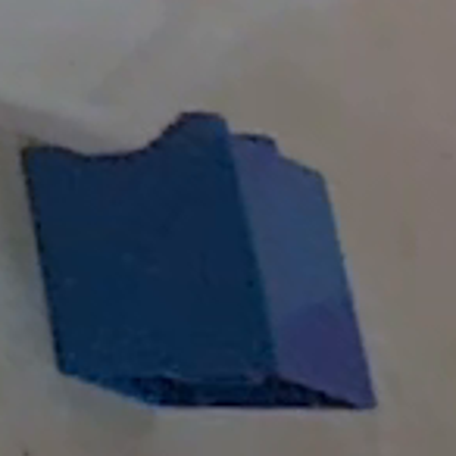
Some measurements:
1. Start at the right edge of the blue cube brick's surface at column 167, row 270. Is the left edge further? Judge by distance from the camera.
Yes
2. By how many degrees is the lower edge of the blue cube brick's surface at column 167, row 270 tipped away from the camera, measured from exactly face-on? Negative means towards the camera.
-7
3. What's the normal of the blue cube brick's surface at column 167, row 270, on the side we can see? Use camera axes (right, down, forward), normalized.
(-0.40, -0.13, -0.91)
